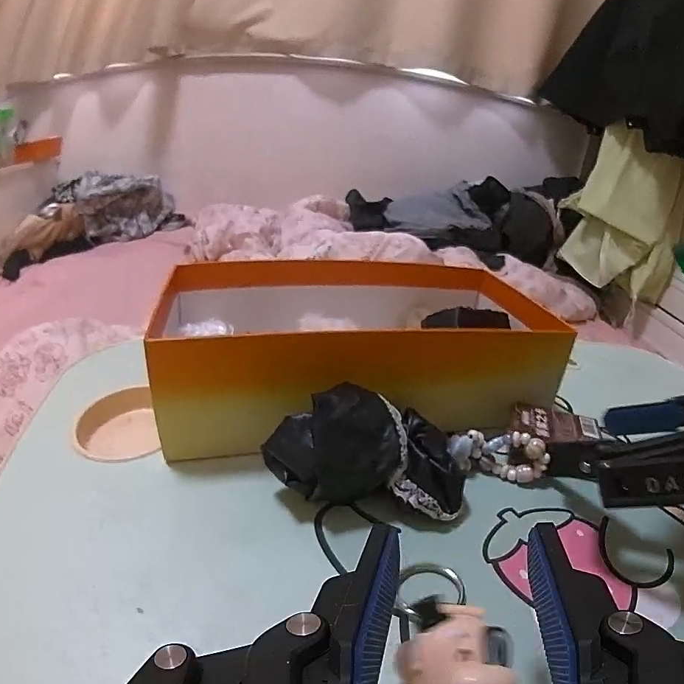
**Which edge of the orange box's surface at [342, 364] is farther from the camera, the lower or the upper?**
Lower.

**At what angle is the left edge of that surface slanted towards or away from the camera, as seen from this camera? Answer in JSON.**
{"direction": "towards", "degrees": 14}

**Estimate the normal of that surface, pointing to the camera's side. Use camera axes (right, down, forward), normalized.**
[0.21, 0.44, -0.87]

